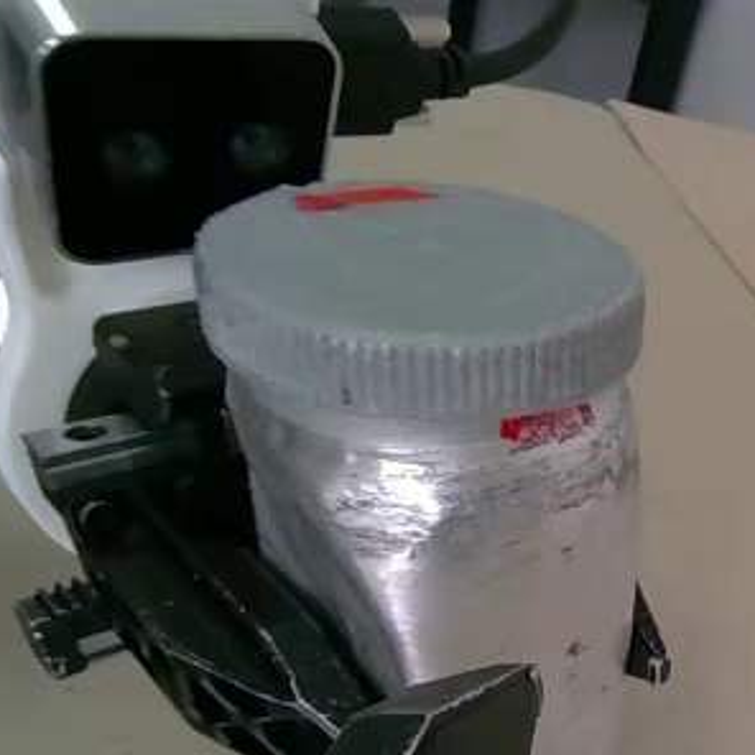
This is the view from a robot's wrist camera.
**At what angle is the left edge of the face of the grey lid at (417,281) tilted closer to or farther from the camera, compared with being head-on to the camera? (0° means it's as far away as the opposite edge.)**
Farther by 1°.

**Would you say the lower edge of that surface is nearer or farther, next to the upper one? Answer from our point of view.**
Nearer.

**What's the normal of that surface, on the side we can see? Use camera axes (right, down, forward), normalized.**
(-0.04, -0.87, -0.49)

